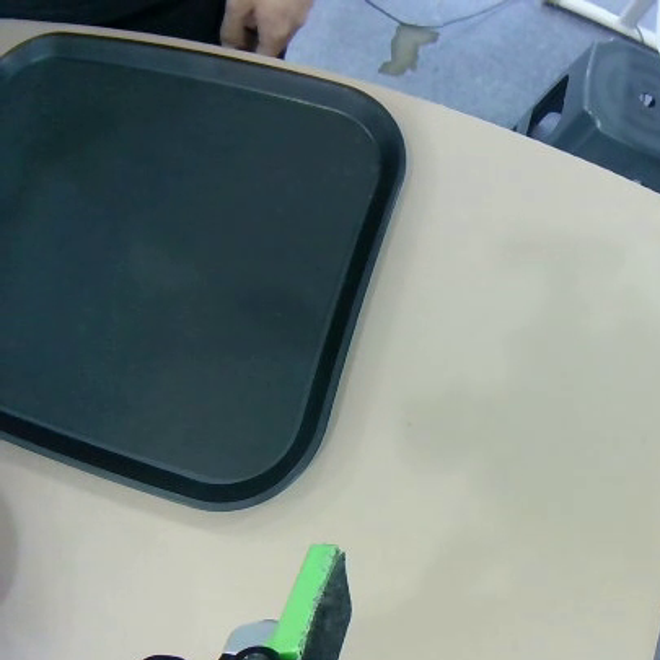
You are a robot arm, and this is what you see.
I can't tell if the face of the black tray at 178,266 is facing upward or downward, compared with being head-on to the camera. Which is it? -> up
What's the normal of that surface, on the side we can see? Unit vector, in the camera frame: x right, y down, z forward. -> [0.01, -0.26, -0.97]
